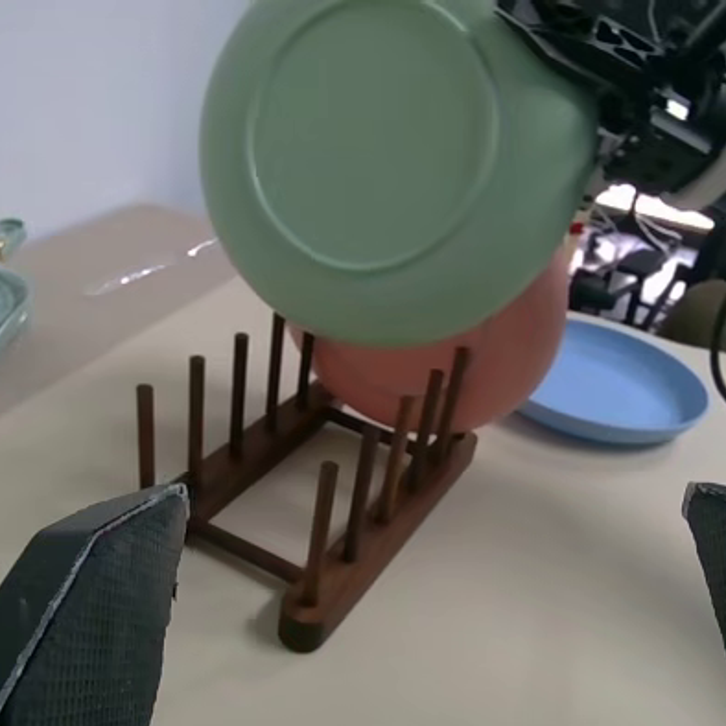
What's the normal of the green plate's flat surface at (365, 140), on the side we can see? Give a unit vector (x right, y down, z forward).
(-0.35, 0.12, -0.93)
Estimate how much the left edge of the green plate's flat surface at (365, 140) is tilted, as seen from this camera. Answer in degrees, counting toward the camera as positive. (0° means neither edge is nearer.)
-21
